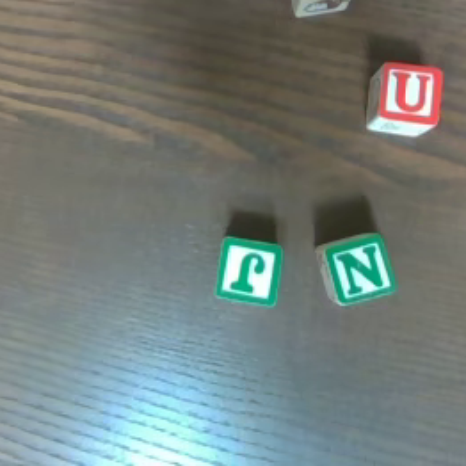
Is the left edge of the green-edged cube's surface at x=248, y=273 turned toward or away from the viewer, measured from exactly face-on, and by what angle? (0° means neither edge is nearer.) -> toward the viewer by 1°
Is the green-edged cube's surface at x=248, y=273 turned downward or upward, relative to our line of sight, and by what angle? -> downward by 3°
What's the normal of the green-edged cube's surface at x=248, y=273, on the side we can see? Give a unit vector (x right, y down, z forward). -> [0.00, -0.01, -1.00]
